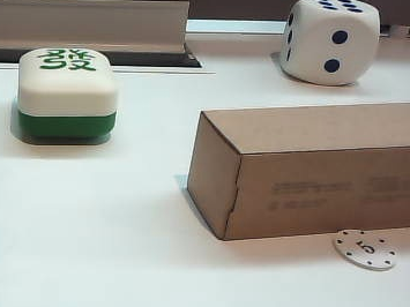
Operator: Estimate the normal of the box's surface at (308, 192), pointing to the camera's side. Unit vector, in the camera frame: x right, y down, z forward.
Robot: [0.38, 0.48, -0.79]
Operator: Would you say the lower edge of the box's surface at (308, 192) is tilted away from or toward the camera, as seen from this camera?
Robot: away from the camera
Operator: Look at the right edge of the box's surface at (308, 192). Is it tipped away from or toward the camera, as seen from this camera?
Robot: away from the camera
